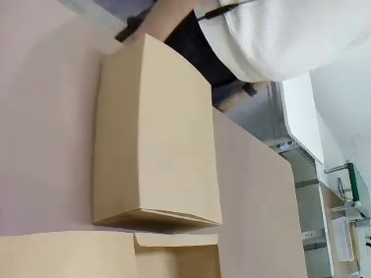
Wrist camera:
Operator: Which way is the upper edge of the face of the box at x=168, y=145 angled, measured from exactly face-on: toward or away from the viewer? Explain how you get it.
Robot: Normal (right, down, forward): (0.81, -0.27, -0.53)
Result: away
